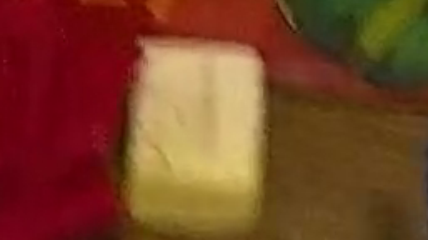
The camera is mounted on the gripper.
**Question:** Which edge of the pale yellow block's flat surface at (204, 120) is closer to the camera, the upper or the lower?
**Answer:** Lower

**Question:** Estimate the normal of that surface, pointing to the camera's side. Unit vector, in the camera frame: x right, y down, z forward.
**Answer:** [0.11, -0.64, -0.76]

